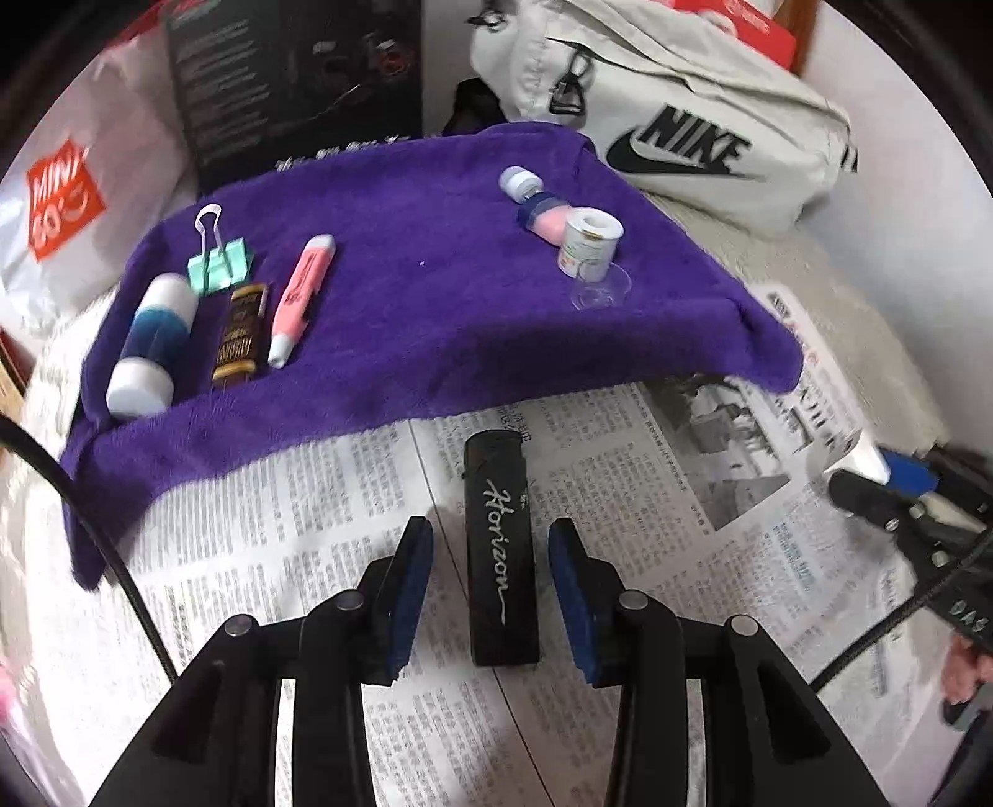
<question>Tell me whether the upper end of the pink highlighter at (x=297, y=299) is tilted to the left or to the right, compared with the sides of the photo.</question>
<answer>to the right</answer>
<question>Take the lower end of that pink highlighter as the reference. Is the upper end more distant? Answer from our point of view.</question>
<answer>yes</answer>
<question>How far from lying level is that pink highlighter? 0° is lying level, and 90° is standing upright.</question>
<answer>3 degrees</answer>
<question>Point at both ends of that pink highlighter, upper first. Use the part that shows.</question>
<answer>(x=327, y=233) and (x=272, y=367)</answer>
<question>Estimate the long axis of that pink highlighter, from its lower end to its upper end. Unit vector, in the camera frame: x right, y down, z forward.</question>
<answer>[-0.02, -0.86, 0.51]</answer>
